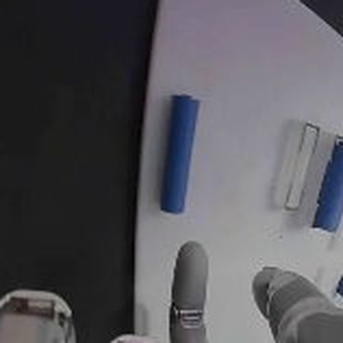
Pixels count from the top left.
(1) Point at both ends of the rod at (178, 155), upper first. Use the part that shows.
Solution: (186, 95) and (172, 214)
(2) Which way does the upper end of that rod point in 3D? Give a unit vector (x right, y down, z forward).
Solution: [0.12, -0.98, -0.18]
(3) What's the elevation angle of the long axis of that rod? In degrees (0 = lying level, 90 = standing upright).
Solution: 2°
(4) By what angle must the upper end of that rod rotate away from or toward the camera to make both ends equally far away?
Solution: turn it away from the camera by 8°
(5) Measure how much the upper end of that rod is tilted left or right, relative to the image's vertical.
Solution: right by 7°
